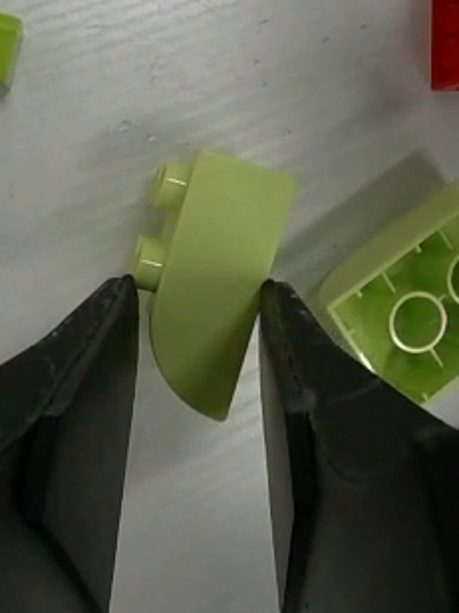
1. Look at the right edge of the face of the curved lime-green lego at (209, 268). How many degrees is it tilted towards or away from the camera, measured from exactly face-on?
5 degrees away.
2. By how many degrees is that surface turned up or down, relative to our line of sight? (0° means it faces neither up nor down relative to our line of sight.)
5 degrees down.
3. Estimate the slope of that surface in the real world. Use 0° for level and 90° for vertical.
6 degrees.
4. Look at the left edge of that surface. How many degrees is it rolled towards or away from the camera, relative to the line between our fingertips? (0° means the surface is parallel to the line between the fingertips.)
8 degrees towards.
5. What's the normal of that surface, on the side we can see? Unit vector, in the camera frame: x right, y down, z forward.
x=0.12, y=0.13, z=-0.99
